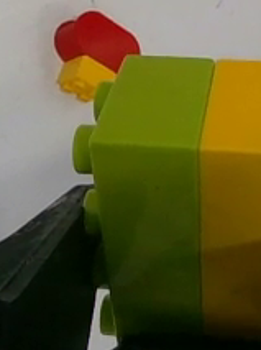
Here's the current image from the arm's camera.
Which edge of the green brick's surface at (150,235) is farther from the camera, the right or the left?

Left.

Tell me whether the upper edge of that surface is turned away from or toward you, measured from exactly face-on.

Toward.

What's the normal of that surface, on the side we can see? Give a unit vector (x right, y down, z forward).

(-0.20, 0.61, -0.76)

